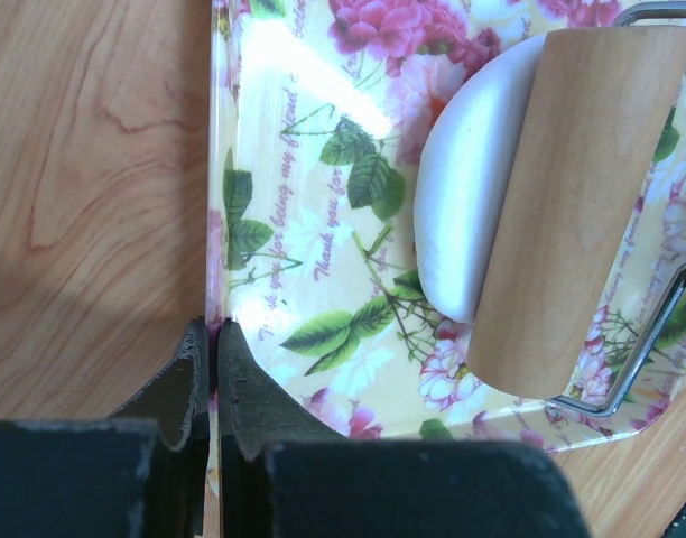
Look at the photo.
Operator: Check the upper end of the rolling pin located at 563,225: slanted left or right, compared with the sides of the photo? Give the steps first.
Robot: Ends: upper 631,26; lower 506,392
Result: Right.
